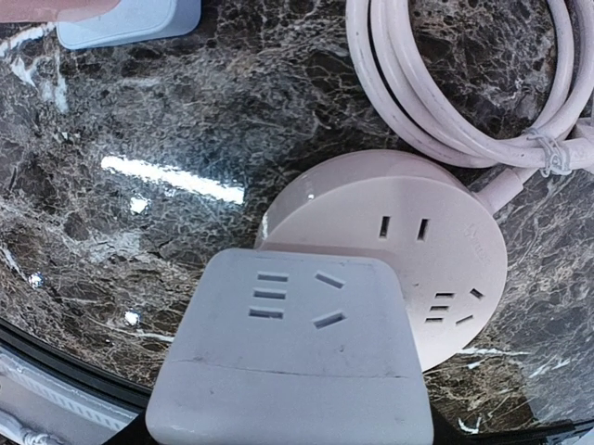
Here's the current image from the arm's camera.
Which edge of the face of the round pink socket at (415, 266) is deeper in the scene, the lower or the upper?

Lower

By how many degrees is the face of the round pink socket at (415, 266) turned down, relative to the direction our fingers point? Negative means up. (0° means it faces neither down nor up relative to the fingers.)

2

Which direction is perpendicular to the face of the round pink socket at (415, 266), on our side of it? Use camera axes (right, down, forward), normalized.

(-0.04, 0.45, -0.89)

